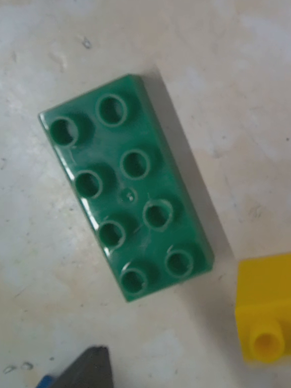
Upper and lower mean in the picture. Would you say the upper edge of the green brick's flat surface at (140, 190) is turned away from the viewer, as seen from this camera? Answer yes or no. no
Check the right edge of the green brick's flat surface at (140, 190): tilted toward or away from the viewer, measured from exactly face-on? toward the viewer
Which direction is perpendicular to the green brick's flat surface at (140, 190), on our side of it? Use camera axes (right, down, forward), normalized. (-0.28, 0.30, -0.91)
